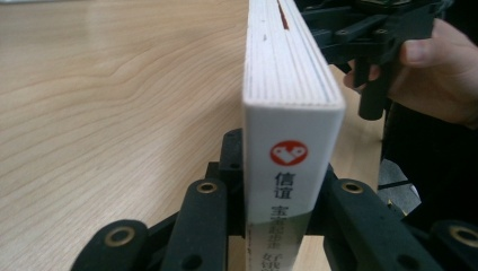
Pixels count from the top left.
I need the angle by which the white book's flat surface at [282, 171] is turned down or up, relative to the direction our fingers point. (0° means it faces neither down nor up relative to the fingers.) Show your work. Normal (right, down, forward): x=-0.05, y=0.63, z=-0.77
Fingers: x=0.00, y=-0.30, z=0.95
Result: 22° down
